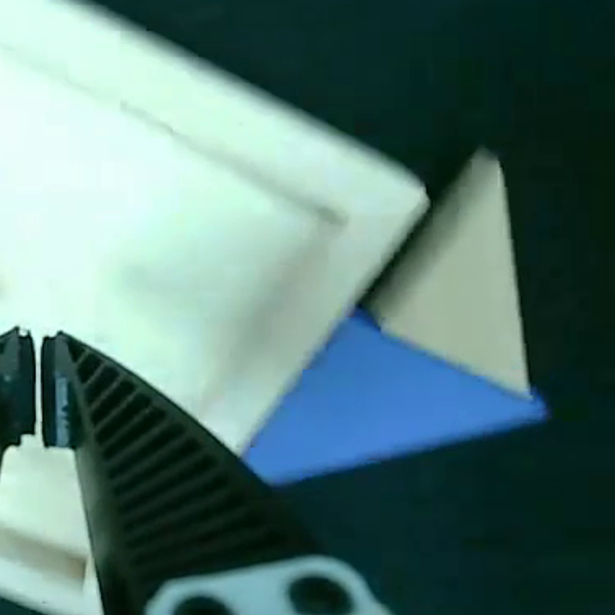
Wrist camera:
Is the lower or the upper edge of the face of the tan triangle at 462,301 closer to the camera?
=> Upper.
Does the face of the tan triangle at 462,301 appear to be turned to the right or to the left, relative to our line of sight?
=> Right.
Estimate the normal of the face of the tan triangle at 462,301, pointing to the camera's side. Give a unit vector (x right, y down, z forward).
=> (0.25, 0.50, -0.83)
